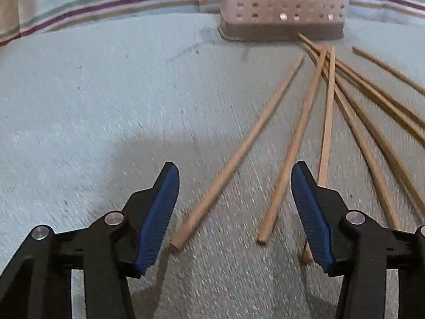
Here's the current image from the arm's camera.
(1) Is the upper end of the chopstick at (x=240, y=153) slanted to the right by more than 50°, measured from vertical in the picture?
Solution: no
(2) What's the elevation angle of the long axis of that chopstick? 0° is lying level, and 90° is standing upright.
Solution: 1°
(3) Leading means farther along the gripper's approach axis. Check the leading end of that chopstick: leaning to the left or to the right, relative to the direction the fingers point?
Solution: to the right
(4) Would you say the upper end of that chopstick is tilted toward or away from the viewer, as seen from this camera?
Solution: away from the viewer
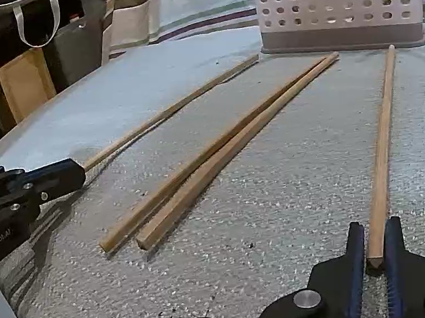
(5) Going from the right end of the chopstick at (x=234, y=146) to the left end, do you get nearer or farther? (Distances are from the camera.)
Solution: nearer
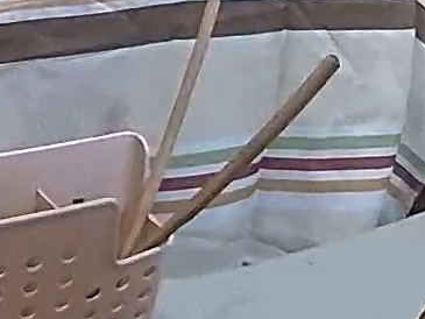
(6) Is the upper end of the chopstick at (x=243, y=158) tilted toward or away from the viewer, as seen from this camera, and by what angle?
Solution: 17° toward the viewer
